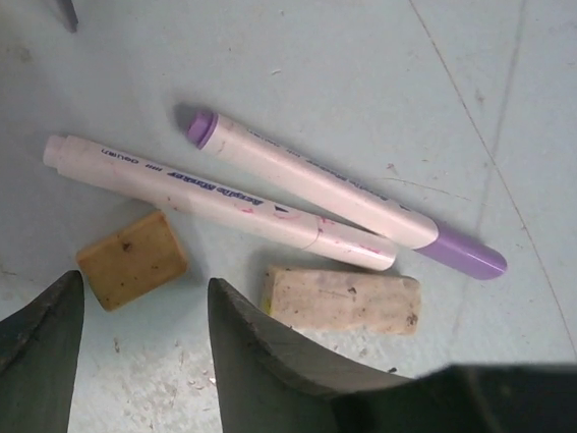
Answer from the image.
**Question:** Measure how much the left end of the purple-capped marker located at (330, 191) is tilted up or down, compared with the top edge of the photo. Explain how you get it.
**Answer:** Ends: left (191, 123); right (502, 274)
Result: 26° up.

